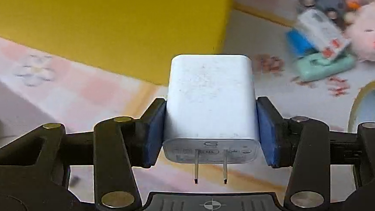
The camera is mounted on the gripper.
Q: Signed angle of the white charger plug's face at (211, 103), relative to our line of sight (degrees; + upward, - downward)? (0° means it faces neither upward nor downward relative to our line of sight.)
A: 33
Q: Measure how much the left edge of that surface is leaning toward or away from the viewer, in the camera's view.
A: away by 3 deg
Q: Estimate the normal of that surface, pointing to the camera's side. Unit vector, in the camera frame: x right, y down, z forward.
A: (-0.09, -0.54, -0.84)
